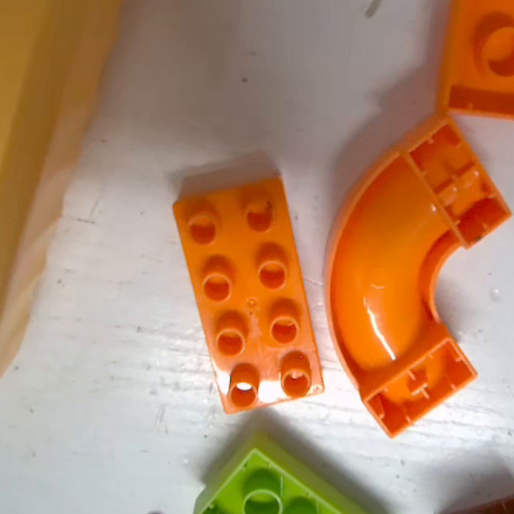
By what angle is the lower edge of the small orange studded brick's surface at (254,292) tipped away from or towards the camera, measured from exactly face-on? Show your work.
Normal (right, down, forward): [0.00, 0.25, -0.97]
Result: Away from the camera by 18 degrees.
